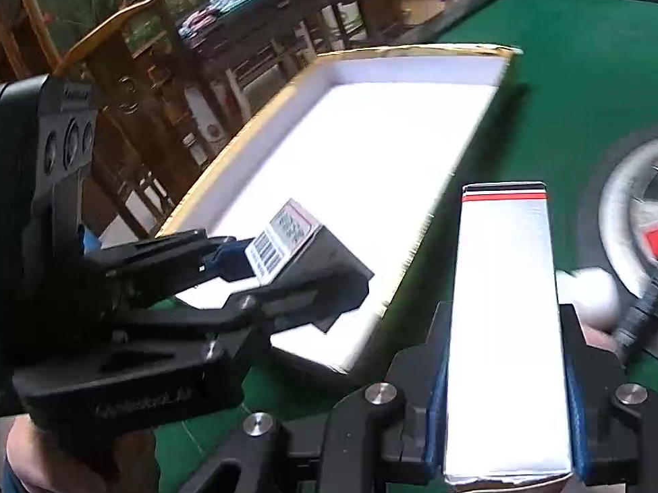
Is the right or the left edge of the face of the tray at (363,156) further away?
Left
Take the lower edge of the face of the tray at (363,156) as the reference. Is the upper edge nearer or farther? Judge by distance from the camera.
Farther
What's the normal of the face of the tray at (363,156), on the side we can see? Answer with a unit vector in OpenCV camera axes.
[-0.41, -0.60, -0.69]
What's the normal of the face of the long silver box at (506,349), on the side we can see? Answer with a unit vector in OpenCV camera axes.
[-0.34, -0.66, -0.67]
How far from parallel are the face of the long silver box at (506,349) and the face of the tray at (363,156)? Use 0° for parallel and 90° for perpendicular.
6 deg
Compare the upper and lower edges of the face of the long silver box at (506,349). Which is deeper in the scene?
Upper
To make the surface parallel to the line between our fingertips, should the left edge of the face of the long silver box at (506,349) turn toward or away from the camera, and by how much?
Turn it toward the camera by 3 deg
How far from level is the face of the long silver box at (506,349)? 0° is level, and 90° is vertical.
6 deg
